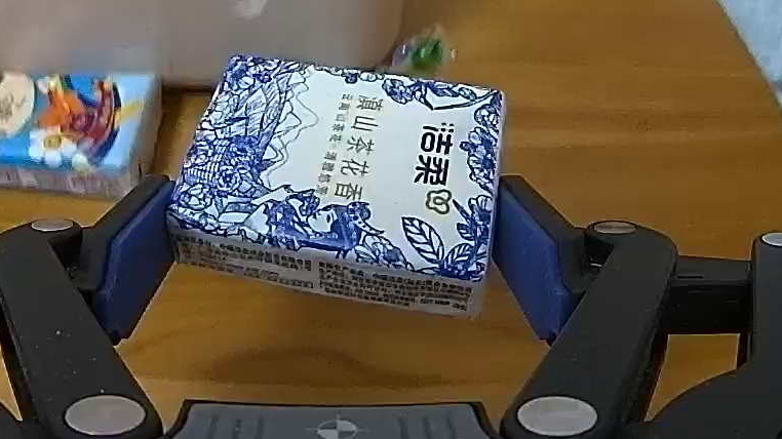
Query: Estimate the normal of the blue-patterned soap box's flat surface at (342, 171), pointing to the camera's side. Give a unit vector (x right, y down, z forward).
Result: [0.03, -0.50, -0.87]
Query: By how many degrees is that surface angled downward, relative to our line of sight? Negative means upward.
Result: -33
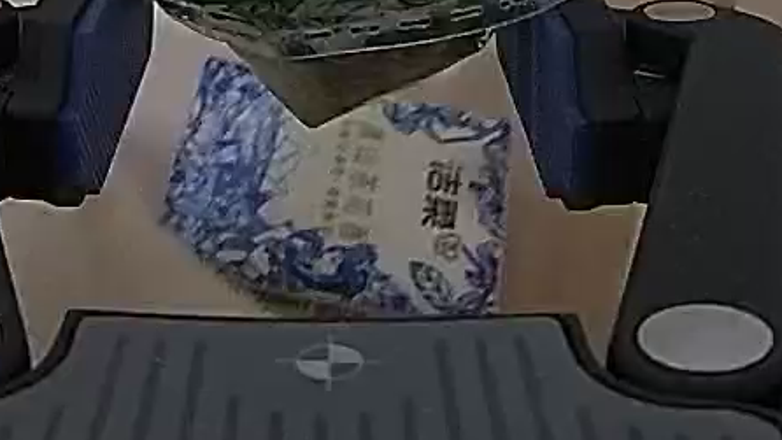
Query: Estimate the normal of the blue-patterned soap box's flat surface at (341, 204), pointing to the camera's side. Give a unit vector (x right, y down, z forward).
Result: [0.20, -0.44, -0.88]
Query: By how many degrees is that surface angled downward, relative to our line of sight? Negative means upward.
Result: -27
